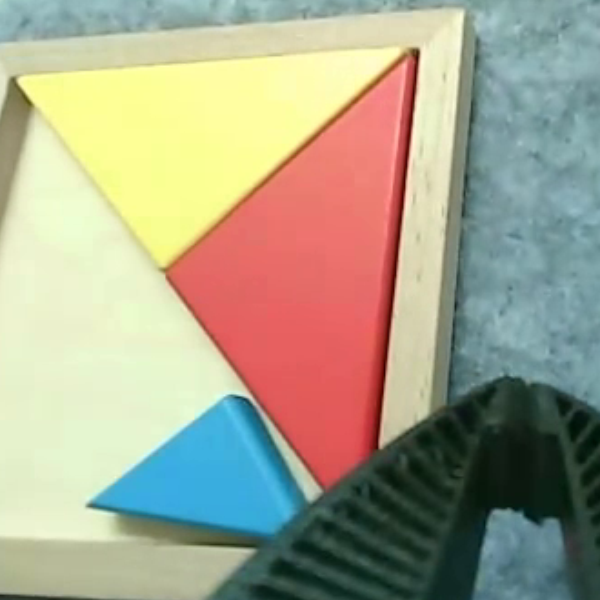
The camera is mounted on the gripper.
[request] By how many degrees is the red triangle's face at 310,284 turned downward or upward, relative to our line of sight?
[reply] 17° up
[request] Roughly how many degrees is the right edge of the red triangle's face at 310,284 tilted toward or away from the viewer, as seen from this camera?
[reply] 29° toward
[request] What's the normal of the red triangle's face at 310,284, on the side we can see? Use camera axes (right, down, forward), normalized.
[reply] x=-0.47, y=-0.24, z=-0.85
